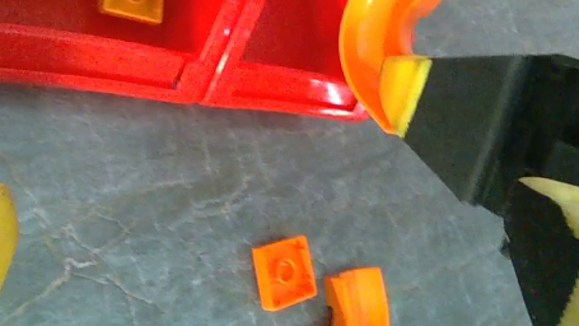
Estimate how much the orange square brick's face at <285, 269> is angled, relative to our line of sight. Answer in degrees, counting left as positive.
-34

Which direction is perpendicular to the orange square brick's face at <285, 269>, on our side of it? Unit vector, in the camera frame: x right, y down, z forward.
[0.56, -0.17, -0.81]

